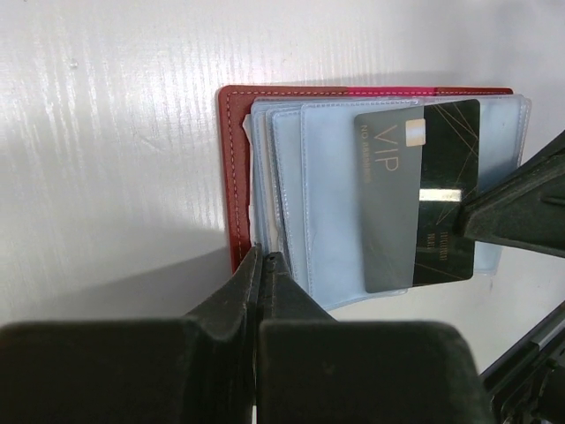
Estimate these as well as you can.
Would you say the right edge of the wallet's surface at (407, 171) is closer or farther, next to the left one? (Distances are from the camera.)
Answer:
farther
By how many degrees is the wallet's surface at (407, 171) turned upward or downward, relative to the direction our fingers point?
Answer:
37° up
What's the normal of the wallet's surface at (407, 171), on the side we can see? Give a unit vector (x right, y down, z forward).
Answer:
(0.12, 0.22, -0.97)
